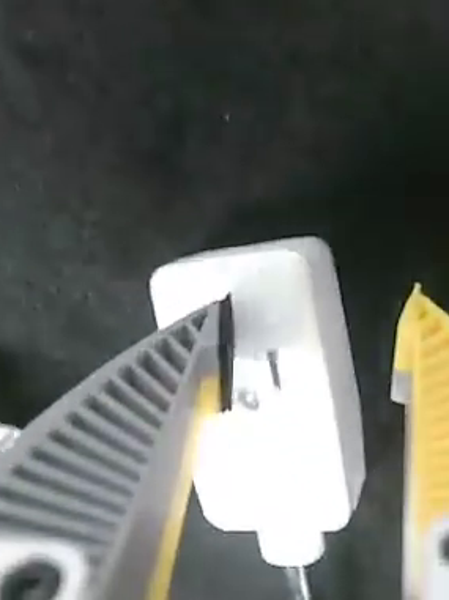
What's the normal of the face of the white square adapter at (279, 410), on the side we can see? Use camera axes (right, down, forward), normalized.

[-0.34, 0.29, -0.89]

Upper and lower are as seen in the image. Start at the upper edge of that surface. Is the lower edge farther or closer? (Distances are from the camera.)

Farther.

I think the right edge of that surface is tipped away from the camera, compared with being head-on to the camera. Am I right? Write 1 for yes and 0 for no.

0

